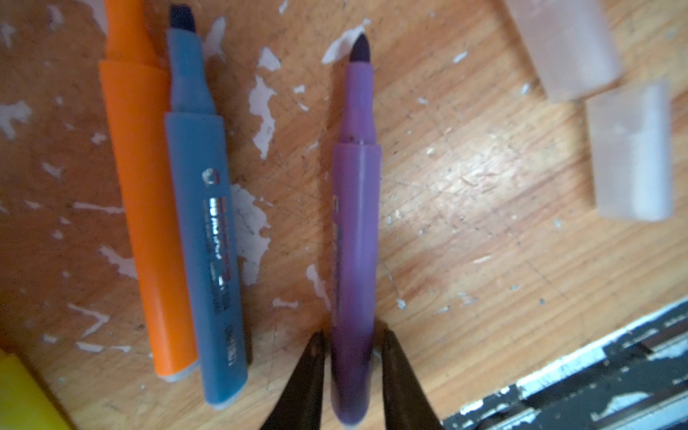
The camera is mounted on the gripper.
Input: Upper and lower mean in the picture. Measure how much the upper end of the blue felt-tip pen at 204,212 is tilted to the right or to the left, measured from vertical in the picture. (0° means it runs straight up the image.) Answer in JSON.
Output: {"direction": "left", "degrees": 8}
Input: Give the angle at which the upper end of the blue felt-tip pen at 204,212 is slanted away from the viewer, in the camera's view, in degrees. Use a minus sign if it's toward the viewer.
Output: -18
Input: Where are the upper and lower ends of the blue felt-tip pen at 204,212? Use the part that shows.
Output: 177,3 and 230,405
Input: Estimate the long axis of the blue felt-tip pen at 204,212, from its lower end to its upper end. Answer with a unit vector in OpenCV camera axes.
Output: x=-0.01, y=-0.97, z=-0.26
